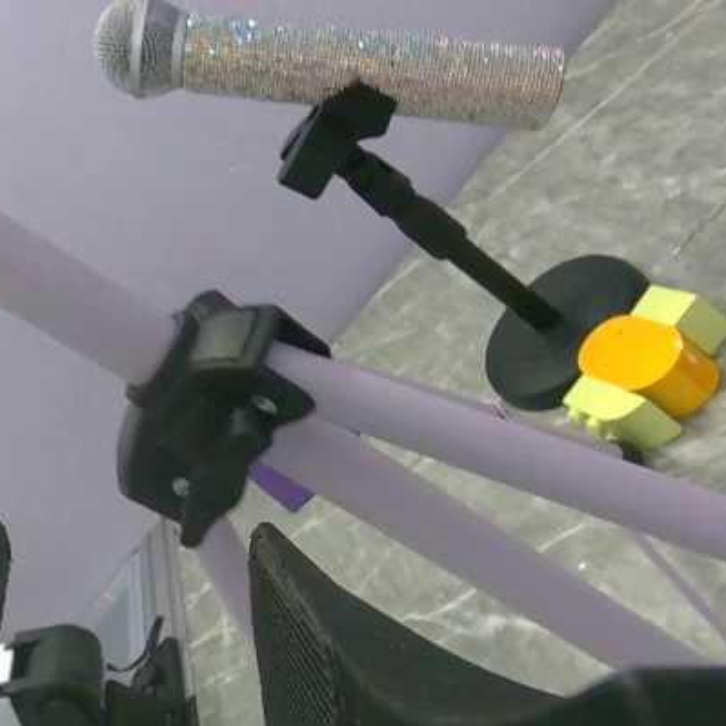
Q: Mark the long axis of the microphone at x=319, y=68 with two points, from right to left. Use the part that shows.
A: x=562, y=83 and x=94, y=55
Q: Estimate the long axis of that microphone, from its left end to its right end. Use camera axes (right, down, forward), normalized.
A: (0.99, 0.11, 0.12)
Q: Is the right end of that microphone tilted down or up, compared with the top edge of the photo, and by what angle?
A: Down by 3 degrees
